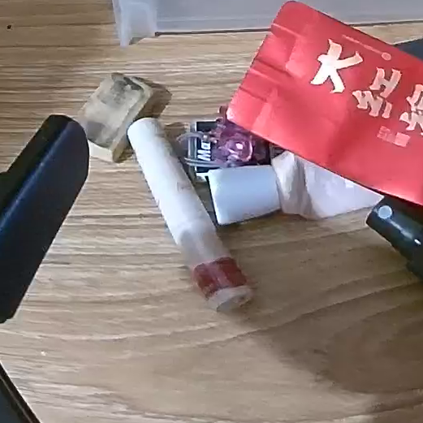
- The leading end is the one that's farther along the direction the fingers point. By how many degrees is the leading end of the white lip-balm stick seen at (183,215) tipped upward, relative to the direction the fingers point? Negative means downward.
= 24
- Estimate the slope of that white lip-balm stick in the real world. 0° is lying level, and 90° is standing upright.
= 0°
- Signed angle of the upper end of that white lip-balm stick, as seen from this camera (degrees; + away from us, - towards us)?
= 26
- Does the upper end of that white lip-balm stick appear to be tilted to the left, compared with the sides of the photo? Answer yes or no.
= yes
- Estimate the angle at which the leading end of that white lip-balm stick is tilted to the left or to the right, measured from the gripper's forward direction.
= to the left by 33°
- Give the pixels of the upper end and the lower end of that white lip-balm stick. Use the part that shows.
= (137,120) and (234,307)
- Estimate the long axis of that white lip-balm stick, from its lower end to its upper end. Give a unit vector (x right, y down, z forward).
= x=-0.43, y=-0.81, z=0.41
